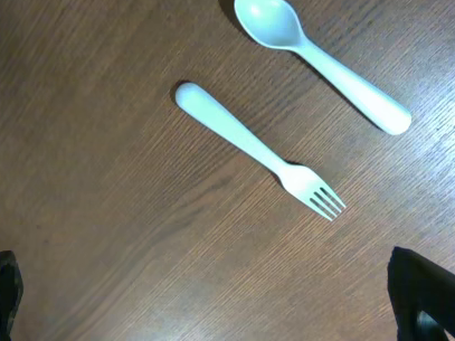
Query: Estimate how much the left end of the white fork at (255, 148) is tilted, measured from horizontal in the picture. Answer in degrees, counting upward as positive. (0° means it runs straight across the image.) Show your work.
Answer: Ends: left (177, 88); right (339, 213)
Result: 38
